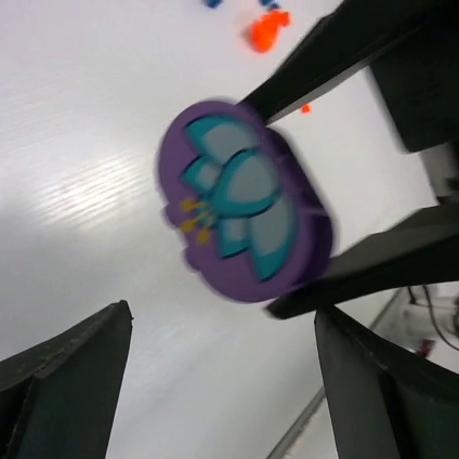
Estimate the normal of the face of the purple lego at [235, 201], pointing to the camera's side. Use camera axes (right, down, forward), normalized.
x=-0.48, y=-0.01, z=-0.88
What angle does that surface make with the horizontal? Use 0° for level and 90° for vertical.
68°
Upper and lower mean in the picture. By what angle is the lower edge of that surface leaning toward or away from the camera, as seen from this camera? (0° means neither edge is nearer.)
toward by 4°
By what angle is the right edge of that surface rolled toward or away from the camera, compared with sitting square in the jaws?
toward by 27°
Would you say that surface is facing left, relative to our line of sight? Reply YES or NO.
YES
